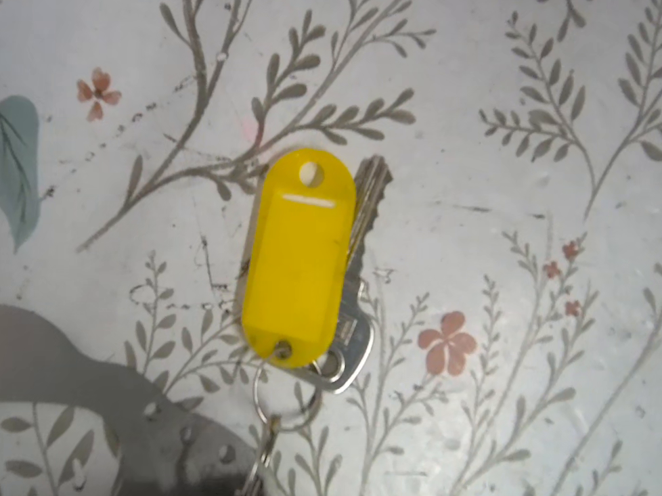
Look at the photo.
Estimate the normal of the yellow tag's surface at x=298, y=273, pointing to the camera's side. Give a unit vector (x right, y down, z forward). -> x=0.19, y=-0.15, z=-0.97
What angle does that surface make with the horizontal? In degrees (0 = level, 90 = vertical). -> 4°.
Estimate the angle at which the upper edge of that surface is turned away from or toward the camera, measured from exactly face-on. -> Away by 6°.
